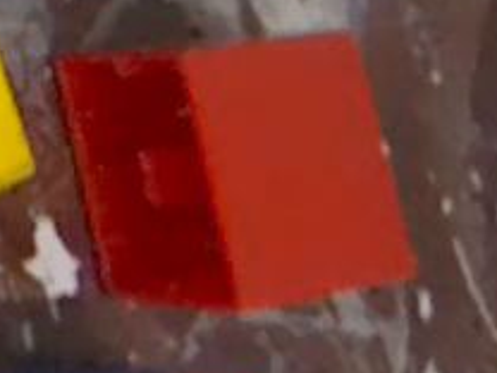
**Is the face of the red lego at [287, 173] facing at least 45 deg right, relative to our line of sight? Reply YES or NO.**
YES

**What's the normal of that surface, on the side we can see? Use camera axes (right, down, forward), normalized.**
[0.89, -0.04, -0.46]

